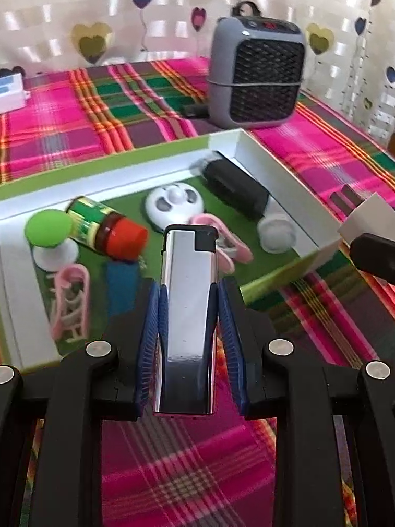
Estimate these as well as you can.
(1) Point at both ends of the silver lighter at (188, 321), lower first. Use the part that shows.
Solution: (184, 416) and (193, 224)
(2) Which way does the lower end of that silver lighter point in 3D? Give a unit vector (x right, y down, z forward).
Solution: [-0.03, 0.93, -0.36]
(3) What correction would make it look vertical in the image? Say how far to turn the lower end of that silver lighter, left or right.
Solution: turn it right by 3°
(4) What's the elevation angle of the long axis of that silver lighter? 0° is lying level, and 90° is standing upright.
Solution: 14°
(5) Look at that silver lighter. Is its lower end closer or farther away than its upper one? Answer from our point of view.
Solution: closer
